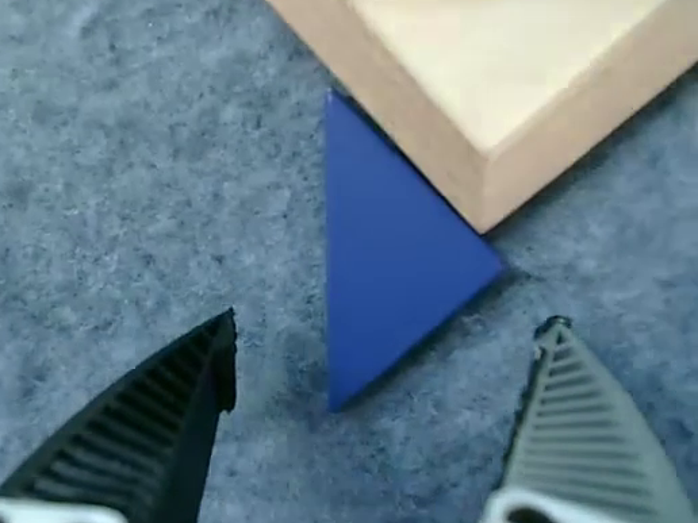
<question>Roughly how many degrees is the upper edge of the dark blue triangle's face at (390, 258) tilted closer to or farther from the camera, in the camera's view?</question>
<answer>14 deg closer</answer>
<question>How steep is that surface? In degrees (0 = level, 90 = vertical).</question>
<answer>1 deg</answer>
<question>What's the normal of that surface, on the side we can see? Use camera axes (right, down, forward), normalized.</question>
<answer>x=-0.04, y=0.24, z=-0.97</answer>
